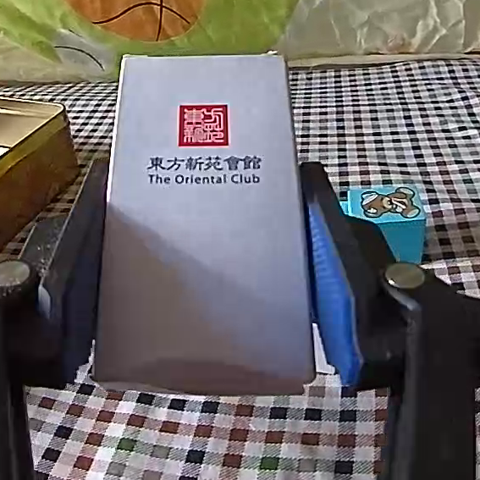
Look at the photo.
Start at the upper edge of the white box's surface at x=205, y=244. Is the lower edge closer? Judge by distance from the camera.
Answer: Yes.
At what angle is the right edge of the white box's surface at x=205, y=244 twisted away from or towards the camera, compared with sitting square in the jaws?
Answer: Towards the camera by 3°.
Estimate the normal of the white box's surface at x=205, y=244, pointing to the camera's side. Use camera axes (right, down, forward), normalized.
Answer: (0.02, -0.29, -0.96)
